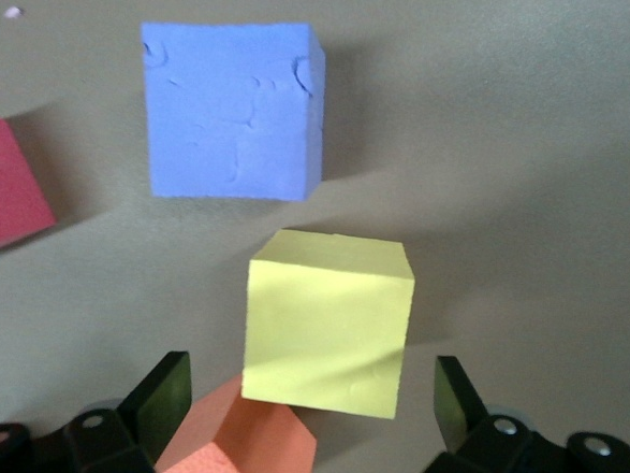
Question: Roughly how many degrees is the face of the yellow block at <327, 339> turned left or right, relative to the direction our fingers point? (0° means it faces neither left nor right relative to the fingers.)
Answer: 3° left

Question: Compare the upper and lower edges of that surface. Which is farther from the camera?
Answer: the lower edge

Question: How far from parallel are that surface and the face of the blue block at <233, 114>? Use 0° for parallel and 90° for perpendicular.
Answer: 1°

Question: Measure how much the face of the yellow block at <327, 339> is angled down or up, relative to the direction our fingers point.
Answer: 5° down

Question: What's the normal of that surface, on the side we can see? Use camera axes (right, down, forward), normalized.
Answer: [-0.11, 0.21, -0.97]

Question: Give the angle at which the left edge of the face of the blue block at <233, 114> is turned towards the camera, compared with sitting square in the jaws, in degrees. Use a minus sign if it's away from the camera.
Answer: -3

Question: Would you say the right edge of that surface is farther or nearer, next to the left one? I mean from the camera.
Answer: nearer

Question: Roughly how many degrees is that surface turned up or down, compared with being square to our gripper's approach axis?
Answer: 5° down

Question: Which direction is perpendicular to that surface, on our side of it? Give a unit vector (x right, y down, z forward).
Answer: [-0.10, 0.22, -0.97]

